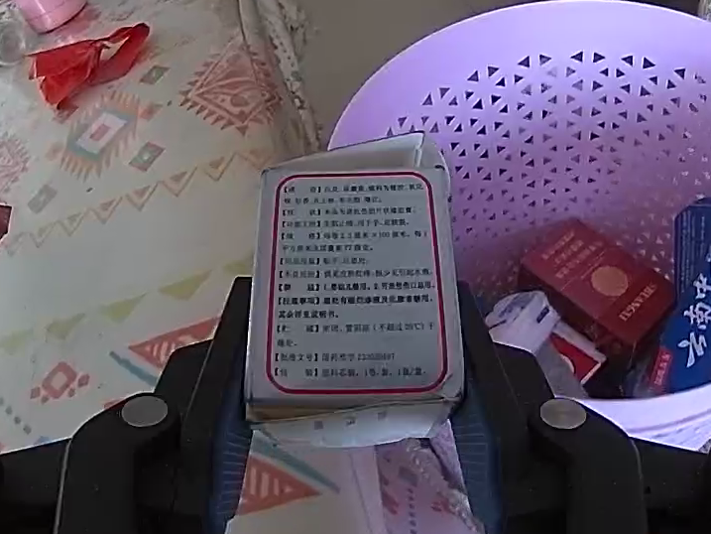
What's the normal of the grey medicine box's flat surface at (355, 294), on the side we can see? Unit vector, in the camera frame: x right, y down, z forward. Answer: [-0.04, -0.44, -0.90]
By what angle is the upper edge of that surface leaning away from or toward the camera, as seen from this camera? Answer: 24° away from the camera
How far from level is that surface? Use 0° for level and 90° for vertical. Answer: 17°
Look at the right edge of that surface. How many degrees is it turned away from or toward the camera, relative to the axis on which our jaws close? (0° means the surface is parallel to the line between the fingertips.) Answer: 3° toward the camera
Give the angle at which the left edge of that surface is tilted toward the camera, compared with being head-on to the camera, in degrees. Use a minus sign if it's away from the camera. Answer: -2
